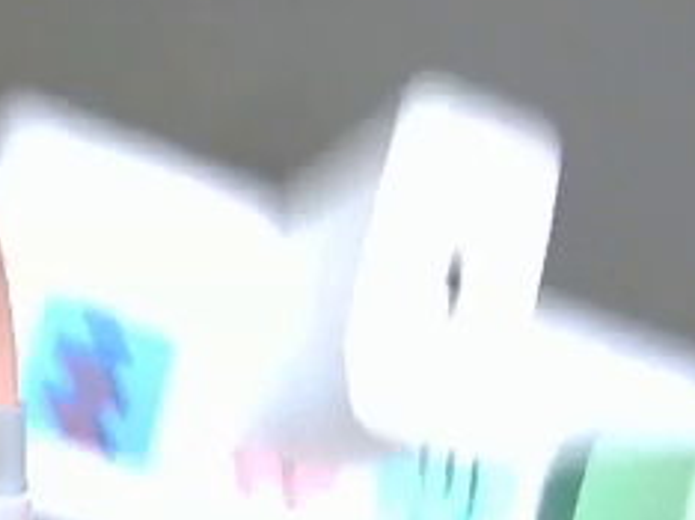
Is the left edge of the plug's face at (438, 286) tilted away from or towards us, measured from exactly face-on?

Towards us

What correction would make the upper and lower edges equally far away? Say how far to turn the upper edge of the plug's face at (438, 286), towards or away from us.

Turn it towards us by 20°

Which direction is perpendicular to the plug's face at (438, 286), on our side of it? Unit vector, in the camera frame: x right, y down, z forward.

x=0.47, y=-0.31, z=-0.83

